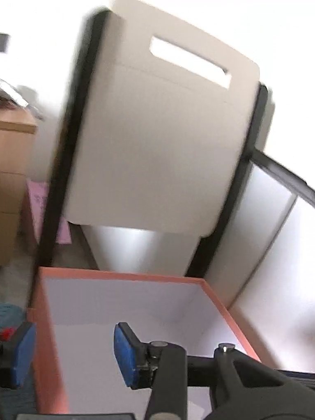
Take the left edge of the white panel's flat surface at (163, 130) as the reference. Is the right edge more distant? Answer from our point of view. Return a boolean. True
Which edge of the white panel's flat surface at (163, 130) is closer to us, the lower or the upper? Upper.
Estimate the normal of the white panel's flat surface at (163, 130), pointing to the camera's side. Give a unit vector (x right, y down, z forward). x=0.47, y=0.40, z=-0.79
